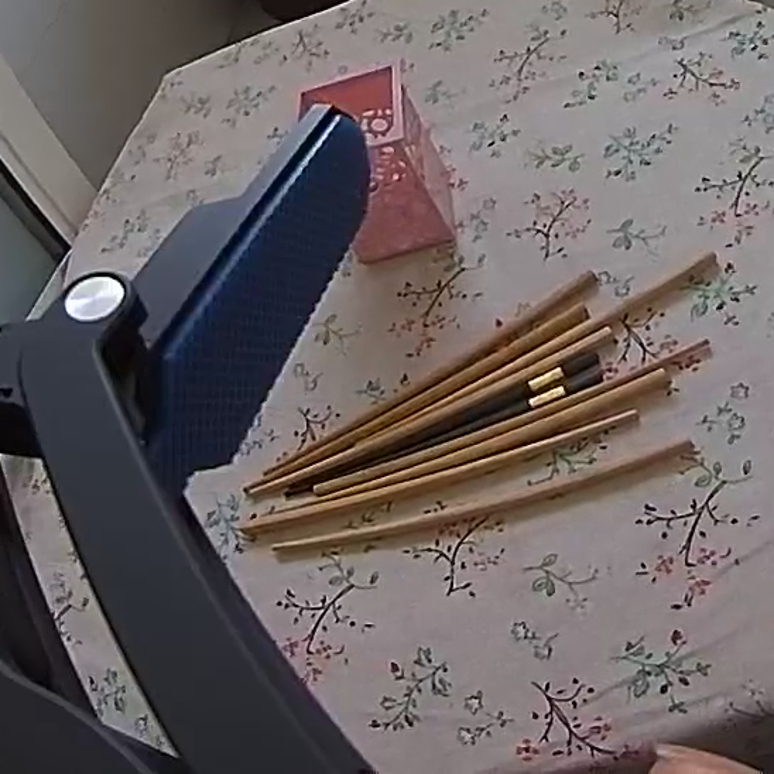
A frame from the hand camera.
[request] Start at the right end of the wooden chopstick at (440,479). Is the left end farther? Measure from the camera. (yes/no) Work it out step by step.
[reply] Ends: left (236,528); right (639,409)
Axis, right to left (right, down, forward): (-0.90, 0.33, 0.28)
Result: yes
